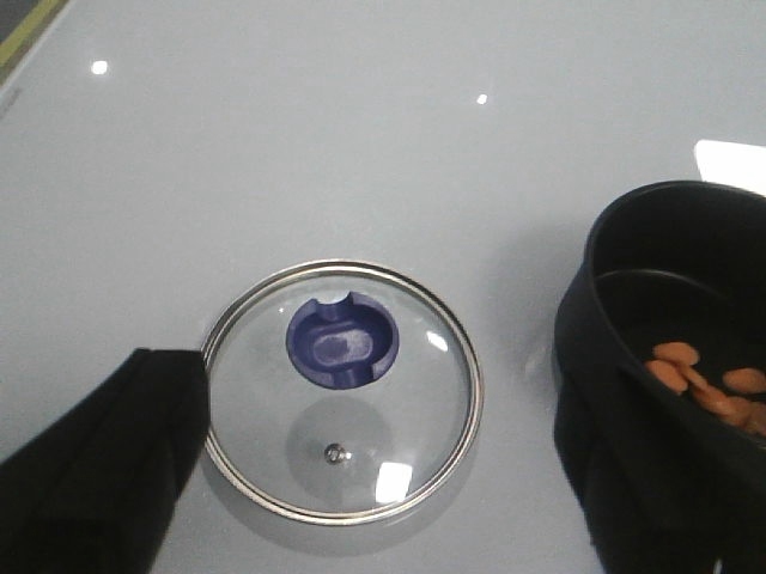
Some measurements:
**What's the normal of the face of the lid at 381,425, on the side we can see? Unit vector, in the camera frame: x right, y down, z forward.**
[0.07, -0.55, -0.83]

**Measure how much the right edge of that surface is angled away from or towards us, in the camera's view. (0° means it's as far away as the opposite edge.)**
away by 4°

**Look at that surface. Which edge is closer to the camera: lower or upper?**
lower

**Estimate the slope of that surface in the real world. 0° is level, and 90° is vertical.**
0°

